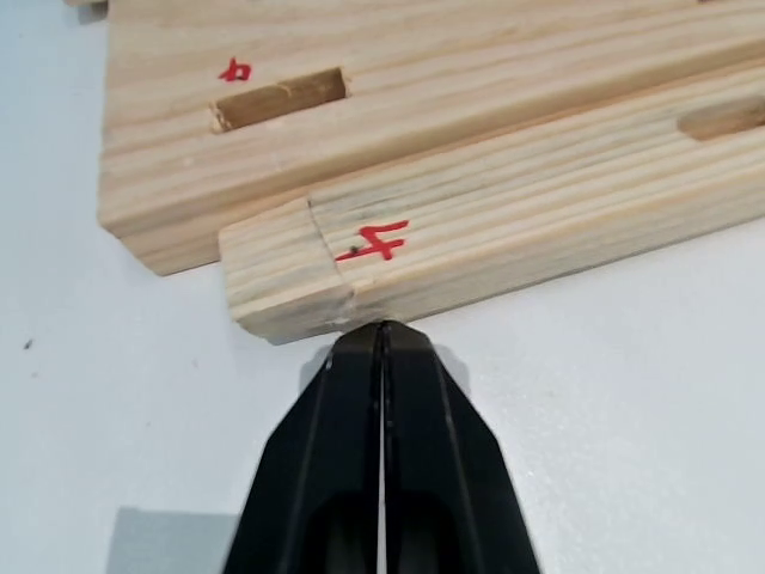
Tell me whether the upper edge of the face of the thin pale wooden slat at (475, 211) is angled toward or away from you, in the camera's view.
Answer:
away
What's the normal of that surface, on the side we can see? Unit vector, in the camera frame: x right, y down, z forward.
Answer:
x=-0.09, y=-0.44, z=-0.90
